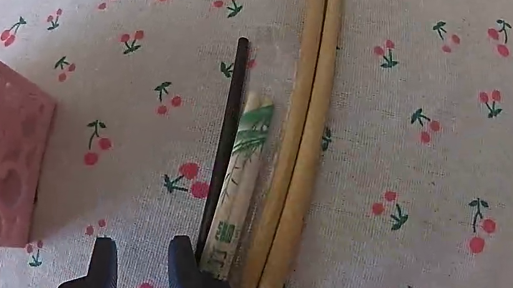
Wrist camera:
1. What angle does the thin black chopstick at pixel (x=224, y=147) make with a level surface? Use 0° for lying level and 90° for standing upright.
1°.
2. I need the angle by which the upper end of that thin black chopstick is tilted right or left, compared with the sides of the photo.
12° right.
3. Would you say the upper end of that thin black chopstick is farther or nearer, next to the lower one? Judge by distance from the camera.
Farther.
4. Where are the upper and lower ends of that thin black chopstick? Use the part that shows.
(x=245, y=37) and (x=198, y=255)
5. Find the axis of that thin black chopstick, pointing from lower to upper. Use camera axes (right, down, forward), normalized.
(0.19, -0.95, 0.23)
